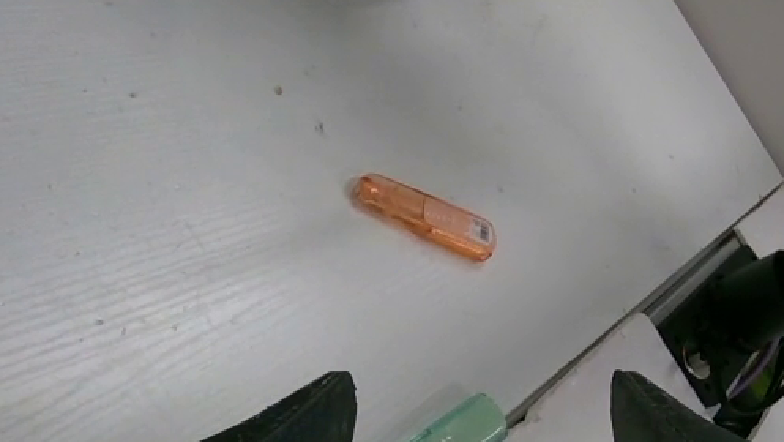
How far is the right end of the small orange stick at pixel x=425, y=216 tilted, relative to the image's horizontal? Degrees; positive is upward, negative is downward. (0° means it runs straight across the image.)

-25

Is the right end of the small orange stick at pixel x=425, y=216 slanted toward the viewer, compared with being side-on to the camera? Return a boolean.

False

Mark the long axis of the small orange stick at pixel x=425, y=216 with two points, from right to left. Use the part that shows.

x=495, y=249 and x=353, y=182

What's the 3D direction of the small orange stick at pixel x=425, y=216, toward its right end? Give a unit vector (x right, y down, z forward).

(0.90, 0.40, 0.19)

